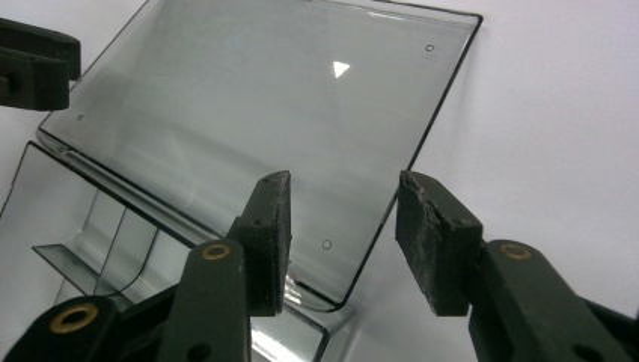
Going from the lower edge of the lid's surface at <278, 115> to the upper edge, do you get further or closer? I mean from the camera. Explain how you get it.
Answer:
Normal (right, down, forward): [-0.37, -0.13, -0.92]
Result: Further
